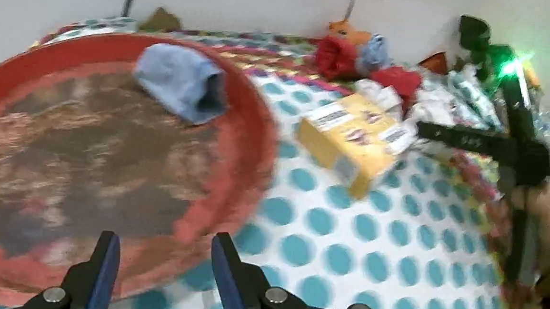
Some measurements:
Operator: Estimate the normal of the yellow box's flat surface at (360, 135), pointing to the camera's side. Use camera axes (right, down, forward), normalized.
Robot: [0.23, -0.71, -0.66]
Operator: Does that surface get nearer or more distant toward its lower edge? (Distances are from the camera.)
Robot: Nearer
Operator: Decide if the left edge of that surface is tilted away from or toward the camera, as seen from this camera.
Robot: Toward
